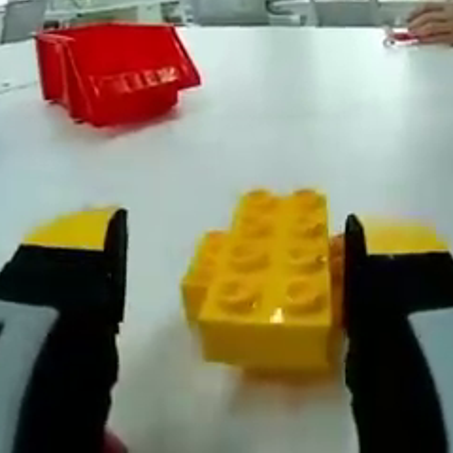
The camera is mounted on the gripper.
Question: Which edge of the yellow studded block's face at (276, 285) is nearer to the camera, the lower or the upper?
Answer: lower

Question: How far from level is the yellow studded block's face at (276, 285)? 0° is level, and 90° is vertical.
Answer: 7°

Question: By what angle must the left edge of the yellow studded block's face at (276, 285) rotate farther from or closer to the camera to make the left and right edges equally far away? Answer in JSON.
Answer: {"turn": "closer", "degrees": 8}

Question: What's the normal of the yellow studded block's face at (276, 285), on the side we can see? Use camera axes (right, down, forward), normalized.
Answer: x=-0.16, y=-0.78, z=-0.60

